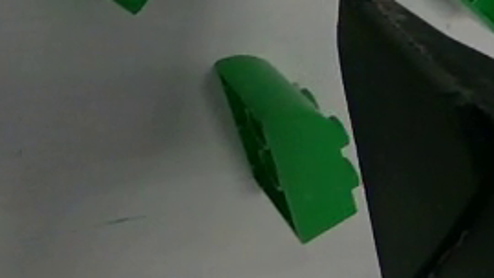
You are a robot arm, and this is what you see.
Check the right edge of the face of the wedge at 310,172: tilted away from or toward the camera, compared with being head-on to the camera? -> away from the camera
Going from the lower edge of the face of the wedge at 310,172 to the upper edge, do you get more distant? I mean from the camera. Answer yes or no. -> no
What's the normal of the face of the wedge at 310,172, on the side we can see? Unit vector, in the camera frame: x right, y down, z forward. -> (0.42, 0.52, -0.74)
